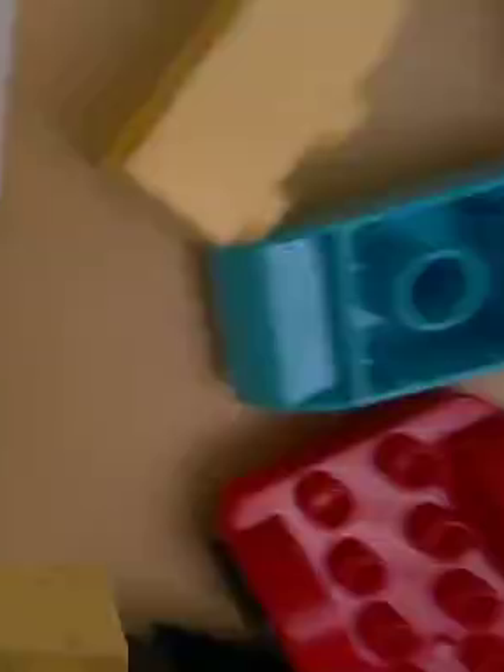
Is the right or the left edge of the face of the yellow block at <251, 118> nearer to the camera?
The left edge
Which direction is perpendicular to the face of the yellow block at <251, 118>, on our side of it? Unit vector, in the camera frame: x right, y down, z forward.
[0.35, 0.24, -0.91]
